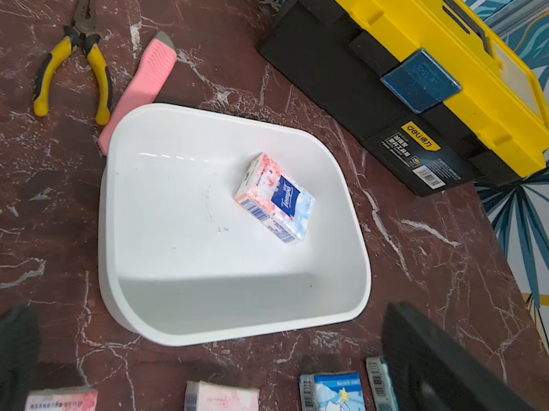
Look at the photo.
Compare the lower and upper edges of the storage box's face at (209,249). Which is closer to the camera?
lower
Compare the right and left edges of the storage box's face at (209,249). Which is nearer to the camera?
left
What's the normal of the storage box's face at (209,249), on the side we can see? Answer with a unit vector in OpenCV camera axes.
[0.61, -0.32, -0.72]
